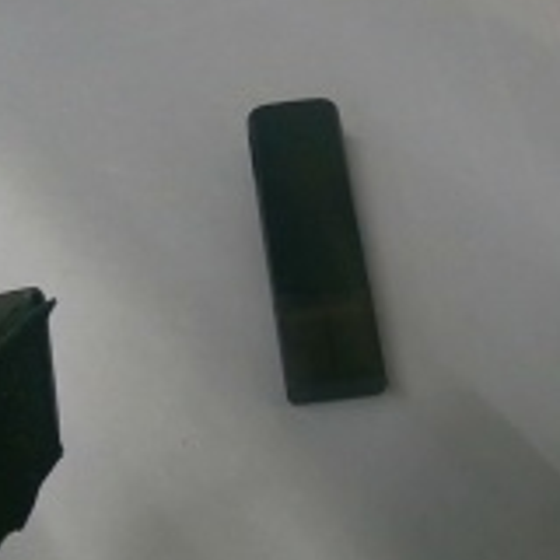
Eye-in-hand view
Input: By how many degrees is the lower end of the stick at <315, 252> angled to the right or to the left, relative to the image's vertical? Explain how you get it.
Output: Ends: lower <340, 400>; upper <289, 100>
Result: right by 10 deg
